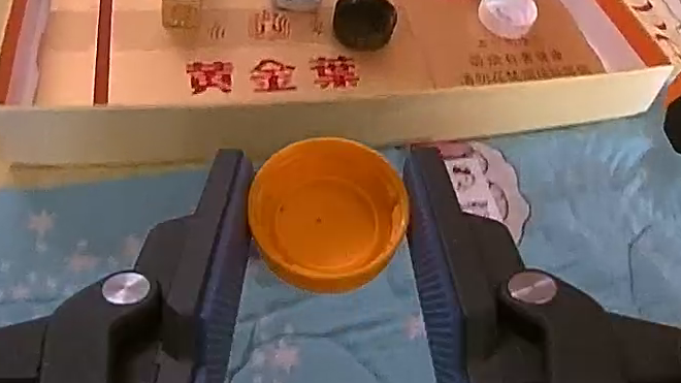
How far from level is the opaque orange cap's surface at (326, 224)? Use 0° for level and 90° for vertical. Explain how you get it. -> Normal (right, down, forward): [0.10, -0.30, -0.95]
Up: [0.16, -0.58, -0.80]
Result: 19 degrees
